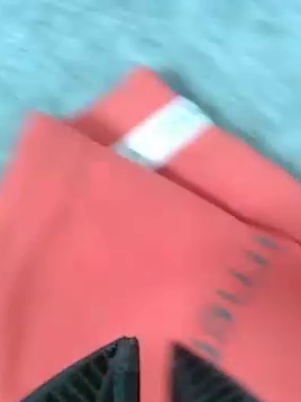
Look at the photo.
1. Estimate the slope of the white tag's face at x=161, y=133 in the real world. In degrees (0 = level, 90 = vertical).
1°
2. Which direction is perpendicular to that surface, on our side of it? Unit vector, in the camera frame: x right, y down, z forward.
[-0.01, 0.04, -1.00]
